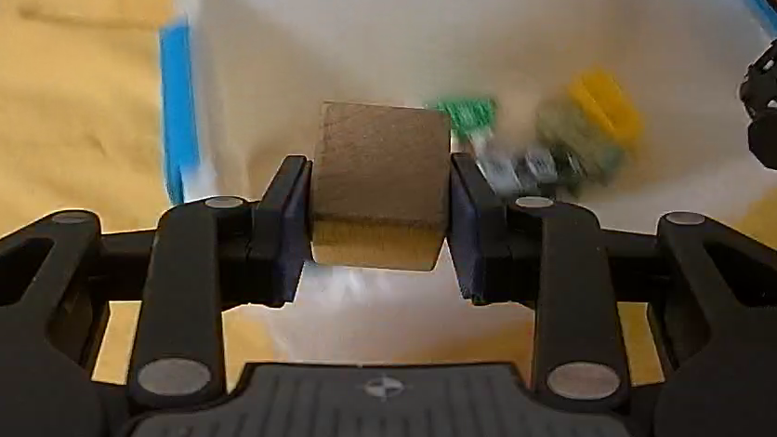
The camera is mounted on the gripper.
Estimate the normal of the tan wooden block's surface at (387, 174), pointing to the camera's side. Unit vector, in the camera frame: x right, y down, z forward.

(-0.03, -0.34, -0.94)

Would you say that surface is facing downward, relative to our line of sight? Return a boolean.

false

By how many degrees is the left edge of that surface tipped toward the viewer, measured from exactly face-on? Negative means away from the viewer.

-2

